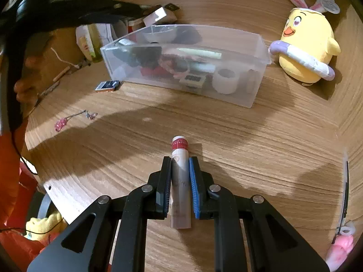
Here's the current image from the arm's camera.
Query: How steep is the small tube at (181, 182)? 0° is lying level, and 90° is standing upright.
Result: 10°
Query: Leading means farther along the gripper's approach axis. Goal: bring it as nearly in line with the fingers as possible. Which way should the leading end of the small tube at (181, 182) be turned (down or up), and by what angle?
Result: turn it 45° down
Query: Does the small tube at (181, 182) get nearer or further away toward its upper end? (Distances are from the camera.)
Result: further away
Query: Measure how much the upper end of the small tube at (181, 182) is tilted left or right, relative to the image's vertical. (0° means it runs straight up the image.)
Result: 0°
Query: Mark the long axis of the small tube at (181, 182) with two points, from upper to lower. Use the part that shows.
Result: (181, 135) and (180, 228)
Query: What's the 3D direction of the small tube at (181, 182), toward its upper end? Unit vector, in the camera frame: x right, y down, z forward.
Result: (0.00, -0.89, 0.45)
